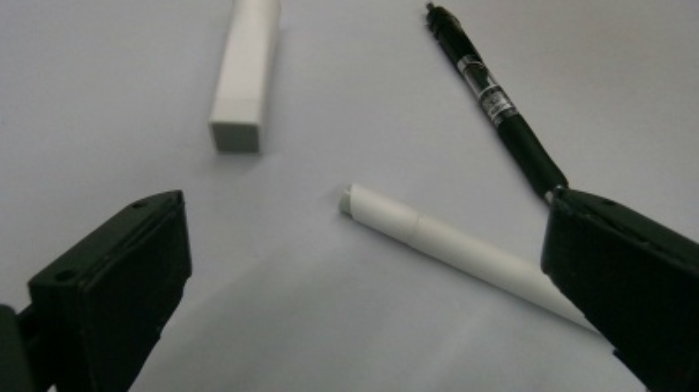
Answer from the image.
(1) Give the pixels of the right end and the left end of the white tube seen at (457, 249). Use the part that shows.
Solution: (602, 318) and (343, 195)
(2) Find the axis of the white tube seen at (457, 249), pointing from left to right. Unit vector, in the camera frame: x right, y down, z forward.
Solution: [0.90, 0.43, -0.04]
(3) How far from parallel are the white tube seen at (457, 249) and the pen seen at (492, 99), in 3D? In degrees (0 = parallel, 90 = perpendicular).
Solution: 51 degrees
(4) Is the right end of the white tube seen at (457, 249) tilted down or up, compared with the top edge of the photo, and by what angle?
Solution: 25 degrees down
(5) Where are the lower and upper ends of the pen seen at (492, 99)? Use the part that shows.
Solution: (557, 197) and (428, 4)
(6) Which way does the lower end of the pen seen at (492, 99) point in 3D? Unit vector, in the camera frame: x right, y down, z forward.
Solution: [0.28, 0.84, -0.47]
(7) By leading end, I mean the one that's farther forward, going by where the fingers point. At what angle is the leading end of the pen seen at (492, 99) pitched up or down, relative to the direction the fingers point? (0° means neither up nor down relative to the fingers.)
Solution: 39 degrees up
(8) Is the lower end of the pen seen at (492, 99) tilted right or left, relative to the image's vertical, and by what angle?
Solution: 34 degrees right
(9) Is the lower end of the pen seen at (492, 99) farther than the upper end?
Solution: no
